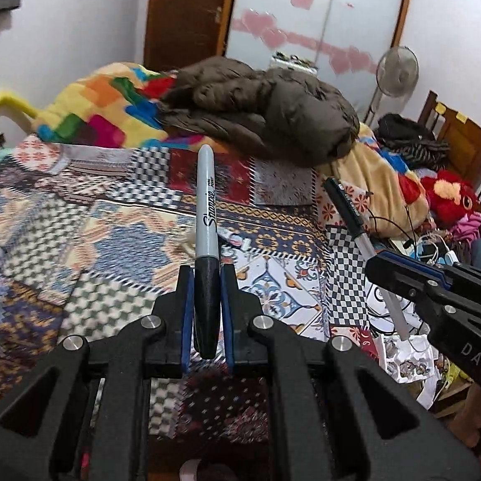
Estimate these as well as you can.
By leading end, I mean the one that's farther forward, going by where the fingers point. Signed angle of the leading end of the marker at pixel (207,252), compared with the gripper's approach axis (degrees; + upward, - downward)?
35
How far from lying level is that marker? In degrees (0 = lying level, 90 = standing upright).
8°.
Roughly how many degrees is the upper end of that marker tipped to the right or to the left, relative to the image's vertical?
1° left.
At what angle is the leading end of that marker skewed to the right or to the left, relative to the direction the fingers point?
1° left.
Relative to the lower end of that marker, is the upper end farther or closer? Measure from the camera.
Farther.
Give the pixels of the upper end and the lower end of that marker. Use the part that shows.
(204,145) and (209,359)
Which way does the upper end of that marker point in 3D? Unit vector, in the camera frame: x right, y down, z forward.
x=-0.09, y=-0.85, z=0.52
